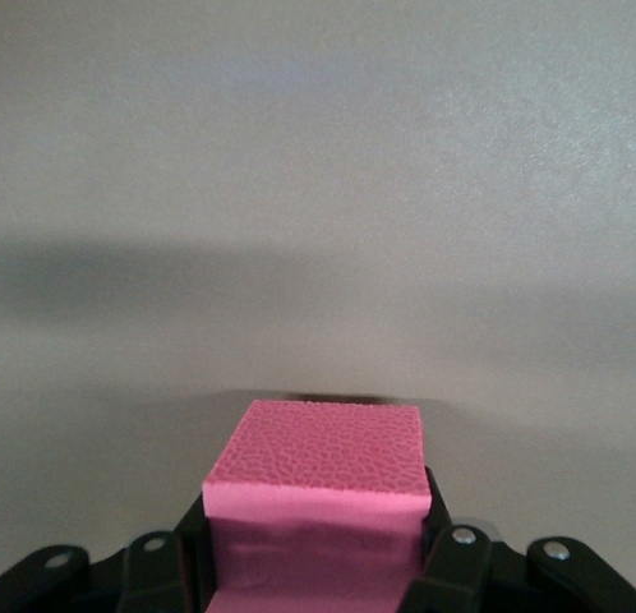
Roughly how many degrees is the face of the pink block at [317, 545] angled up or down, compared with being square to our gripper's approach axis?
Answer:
1 degree down.
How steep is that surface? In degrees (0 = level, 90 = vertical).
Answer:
4 degrees.
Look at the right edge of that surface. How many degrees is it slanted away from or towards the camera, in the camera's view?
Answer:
6 degrees towards.
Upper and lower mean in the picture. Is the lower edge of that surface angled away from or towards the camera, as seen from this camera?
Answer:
Away.
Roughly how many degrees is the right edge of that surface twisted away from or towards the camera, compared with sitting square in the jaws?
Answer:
1 degree towards.
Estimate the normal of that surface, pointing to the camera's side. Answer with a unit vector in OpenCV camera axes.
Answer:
(-0.09, 0.14, -0.99)
